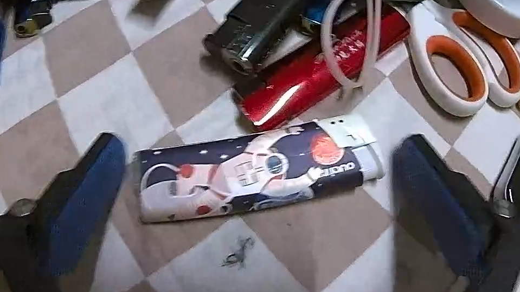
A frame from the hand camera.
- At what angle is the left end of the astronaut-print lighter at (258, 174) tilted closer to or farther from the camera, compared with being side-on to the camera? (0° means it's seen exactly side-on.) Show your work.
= Ends: left (136, 191); right (378, 144)
Axis, right to left (right, down, forward): (-0.98, 0.19, -0.08)
Result: 4 degrees closer to the camera
